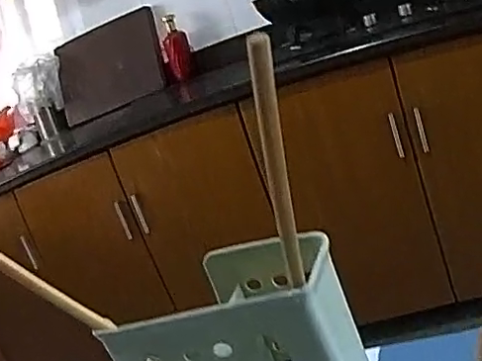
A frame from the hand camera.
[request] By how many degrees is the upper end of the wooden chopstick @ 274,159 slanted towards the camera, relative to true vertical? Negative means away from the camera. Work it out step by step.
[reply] Ends: upper 256,31; lower 299,287
Axis, lower to upper (right, down, forward): [-0.18, -0.73, -0.66]
Up: [-0.33, -0.92, -0.22]
Result: 28
